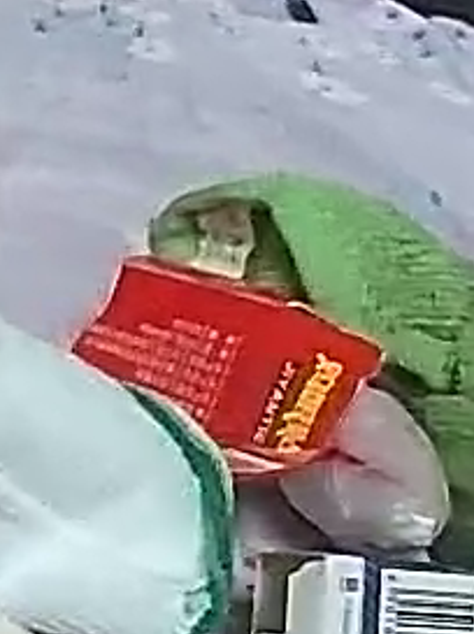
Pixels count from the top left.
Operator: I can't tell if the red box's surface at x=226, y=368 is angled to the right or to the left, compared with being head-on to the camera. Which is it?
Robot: left
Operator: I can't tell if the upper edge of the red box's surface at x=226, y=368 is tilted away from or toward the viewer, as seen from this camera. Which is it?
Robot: away
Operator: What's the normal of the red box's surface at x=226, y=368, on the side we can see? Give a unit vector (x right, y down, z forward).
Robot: [-0.54, -0.45, -0.71]
